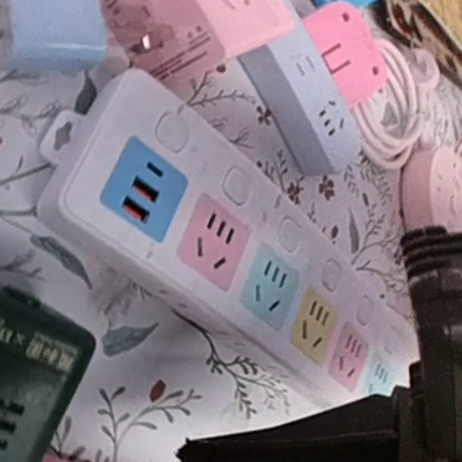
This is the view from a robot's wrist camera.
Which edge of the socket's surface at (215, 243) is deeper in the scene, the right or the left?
Right.
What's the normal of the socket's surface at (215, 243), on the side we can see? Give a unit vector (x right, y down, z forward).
x=0.68, y=-0.08, z=-0.73
